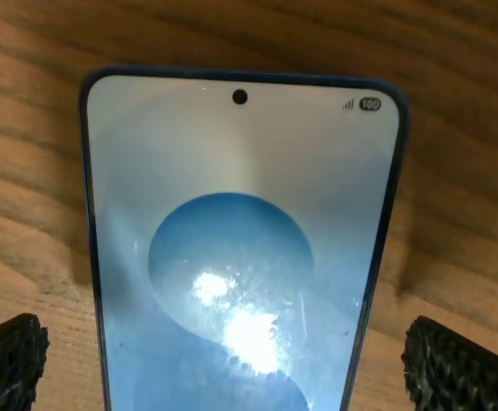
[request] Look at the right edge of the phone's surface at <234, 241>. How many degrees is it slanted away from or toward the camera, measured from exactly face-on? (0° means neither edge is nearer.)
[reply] Toward by 3 deg
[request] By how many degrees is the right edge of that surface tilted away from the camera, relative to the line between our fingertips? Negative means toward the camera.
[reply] -3
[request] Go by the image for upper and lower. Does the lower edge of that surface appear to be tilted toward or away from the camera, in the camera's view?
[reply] Away
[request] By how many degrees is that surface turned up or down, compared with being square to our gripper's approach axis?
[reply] Up by 6 deg
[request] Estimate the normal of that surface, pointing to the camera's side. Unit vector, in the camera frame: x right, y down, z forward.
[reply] x=-0.01, y=0.34, z=-0.94
